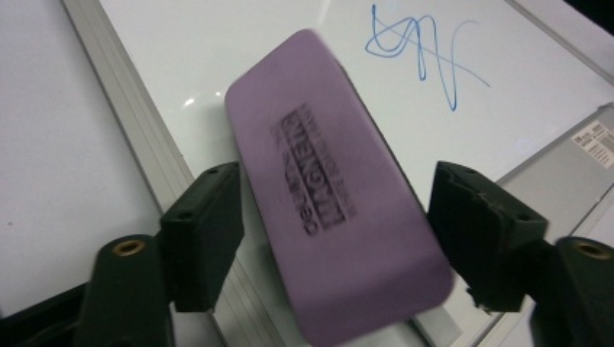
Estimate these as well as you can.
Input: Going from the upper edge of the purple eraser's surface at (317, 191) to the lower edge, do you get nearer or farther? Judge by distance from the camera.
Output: nearer
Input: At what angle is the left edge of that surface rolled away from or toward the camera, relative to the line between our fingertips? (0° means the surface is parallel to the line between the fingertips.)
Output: away by 27°
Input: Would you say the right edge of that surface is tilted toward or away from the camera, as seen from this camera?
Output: toward
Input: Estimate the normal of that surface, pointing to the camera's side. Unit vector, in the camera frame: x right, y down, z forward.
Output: [-0.46, -0.26, -0.85]
